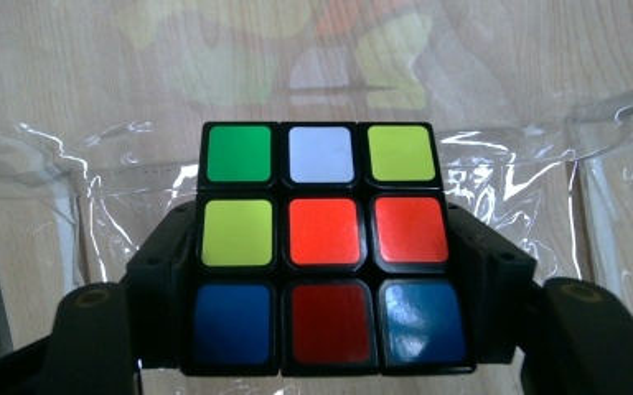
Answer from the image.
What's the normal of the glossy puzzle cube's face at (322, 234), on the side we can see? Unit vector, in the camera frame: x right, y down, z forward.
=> (0.12, -0.38, -0.92)
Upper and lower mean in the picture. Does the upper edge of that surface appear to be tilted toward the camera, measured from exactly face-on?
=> no
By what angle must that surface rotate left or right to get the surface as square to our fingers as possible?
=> turn it 2 degrees left
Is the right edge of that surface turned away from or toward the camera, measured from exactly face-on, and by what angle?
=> 8 degrees away from the camera
